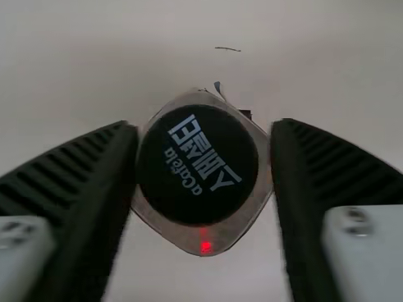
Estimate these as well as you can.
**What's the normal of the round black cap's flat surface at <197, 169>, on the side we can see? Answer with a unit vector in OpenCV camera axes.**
[-0.06, 0.13, -0.99]

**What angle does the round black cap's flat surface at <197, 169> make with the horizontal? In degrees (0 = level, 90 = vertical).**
12°

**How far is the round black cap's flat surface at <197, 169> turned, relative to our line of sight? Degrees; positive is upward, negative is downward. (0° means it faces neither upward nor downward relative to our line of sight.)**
-11

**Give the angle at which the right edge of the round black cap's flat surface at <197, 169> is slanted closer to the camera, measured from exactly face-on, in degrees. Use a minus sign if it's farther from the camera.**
4

